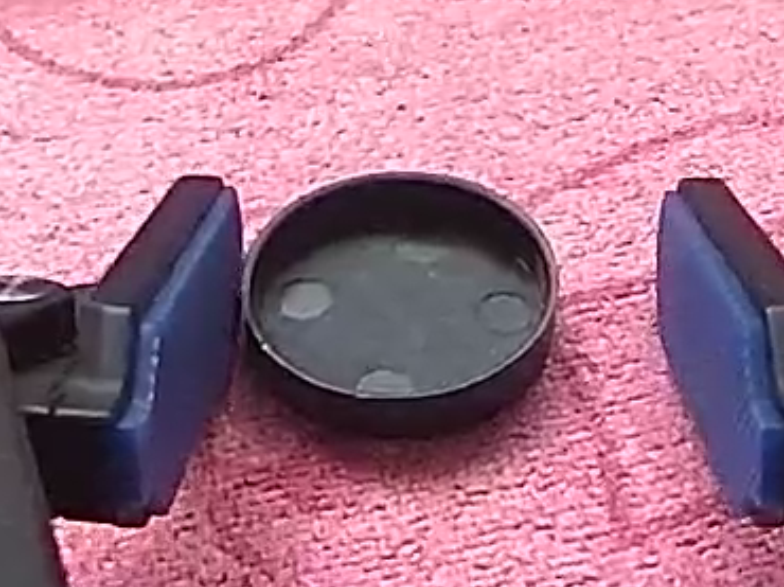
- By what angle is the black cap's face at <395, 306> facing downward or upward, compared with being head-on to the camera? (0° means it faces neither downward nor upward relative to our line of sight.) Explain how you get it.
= Normal (right, down, forward): [-0.08, -0.69, -0.72]
Result: upward by 44 degrees
